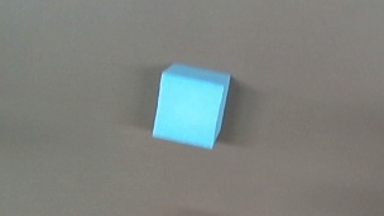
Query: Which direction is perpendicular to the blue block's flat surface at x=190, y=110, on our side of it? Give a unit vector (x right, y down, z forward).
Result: (-0.15, 0.21, -0.96)
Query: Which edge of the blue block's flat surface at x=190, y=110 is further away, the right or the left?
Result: The left edge
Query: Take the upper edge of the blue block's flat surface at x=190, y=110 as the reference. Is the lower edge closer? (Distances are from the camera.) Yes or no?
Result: No
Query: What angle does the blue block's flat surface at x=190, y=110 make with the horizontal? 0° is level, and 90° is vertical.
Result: 2 degrees
